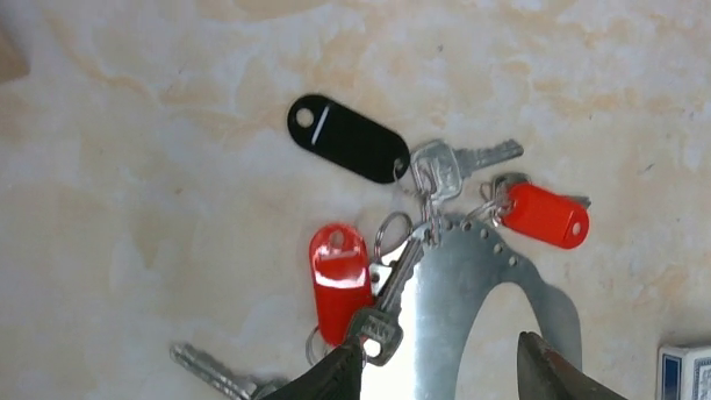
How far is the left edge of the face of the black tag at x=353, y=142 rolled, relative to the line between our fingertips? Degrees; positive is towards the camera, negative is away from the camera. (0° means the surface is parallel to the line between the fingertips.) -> 21
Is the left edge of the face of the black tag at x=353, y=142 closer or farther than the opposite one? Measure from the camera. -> Closer.
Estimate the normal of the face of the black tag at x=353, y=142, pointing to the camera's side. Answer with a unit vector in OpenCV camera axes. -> (0.19, -0.06, -0.98)
